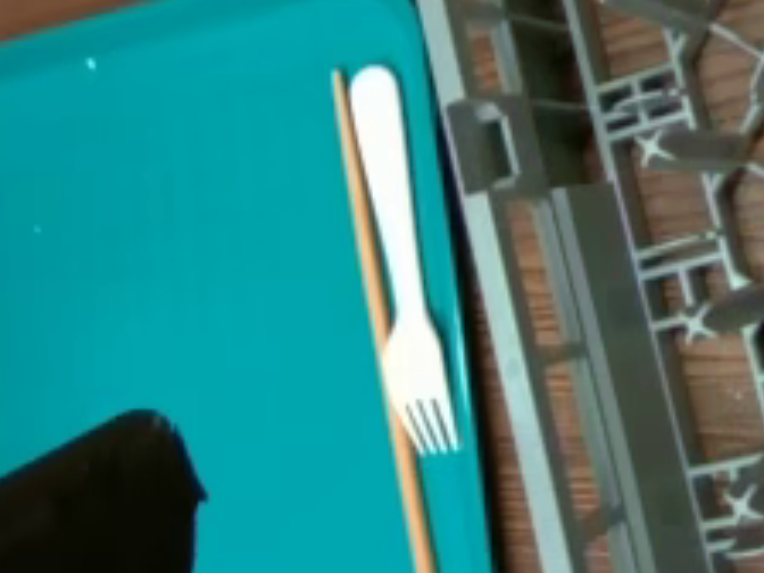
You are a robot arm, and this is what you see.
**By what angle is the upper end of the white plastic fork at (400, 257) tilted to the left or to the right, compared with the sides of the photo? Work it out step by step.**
Ends: upper (372, 66); lower (429, 455)
Result: left by 8°

